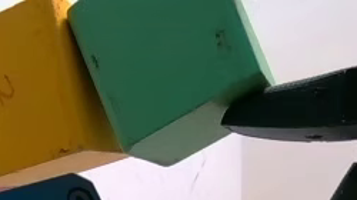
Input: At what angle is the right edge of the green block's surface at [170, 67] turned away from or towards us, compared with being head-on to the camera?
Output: 8 degrees towards
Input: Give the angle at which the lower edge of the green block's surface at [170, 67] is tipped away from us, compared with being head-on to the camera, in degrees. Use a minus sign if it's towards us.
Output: -7
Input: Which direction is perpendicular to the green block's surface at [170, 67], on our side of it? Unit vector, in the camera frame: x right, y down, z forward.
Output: (-0.12, -0.08, -0.99)
